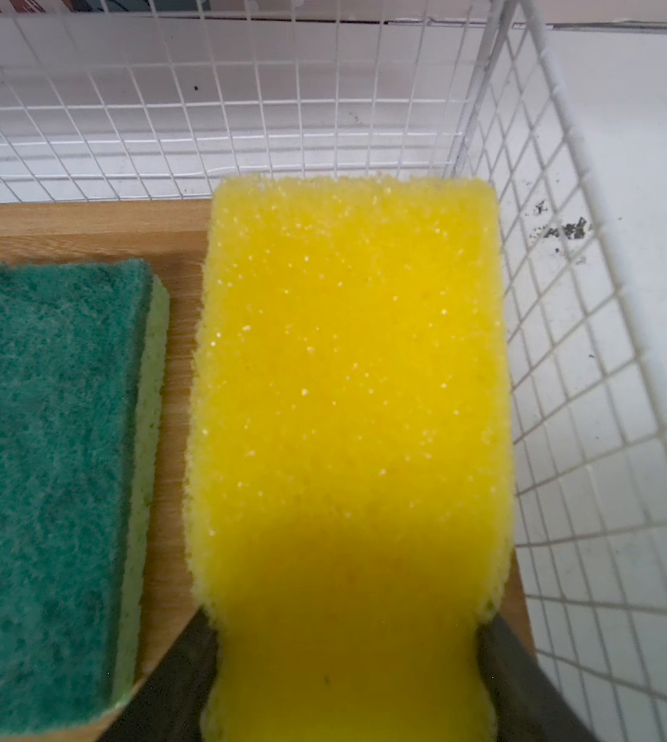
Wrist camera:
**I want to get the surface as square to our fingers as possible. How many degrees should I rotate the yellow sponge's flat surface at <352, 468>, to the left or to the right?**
Turn it 1° to the right.

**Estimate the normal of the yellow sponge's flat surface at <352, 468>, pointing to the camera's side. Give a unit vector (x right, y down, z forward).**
[-0.03, -0.20, -0.98]

